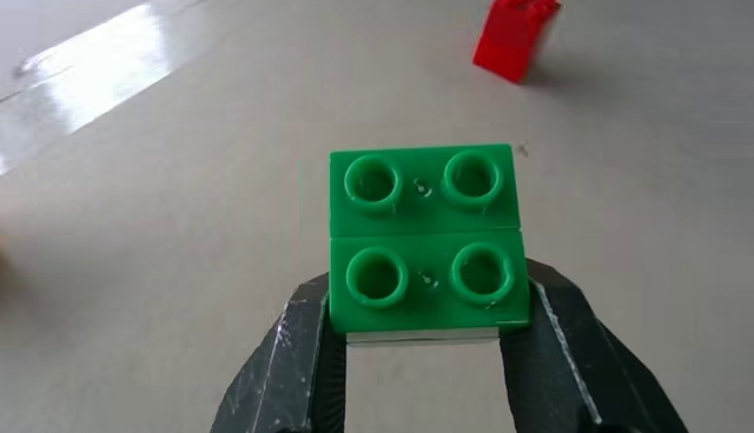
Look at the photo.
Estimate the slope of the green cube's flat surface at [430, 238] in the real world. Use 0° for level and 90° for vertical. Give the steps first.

Normal (right, down, forward): x=-0.04, y=-0.35, z=-0.93
Up: x=0.08, y=-0.62, z=-0.78
Result: 19°

